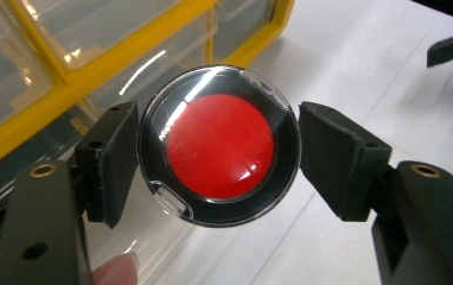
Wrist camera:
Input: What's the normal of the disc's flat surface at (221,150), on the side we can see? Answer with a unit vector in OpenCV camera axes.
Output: (0.12, -0.16, -0.98)
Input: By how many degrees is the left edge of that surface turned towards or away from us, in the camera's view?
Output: Towards by 6 degrees
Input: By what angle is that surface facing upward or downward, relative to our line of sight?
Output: Up by 7 degrees
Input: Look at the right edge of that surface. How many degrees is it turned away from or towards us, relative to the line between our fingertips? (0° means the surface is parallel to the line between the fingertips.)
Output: Away by 1 degree
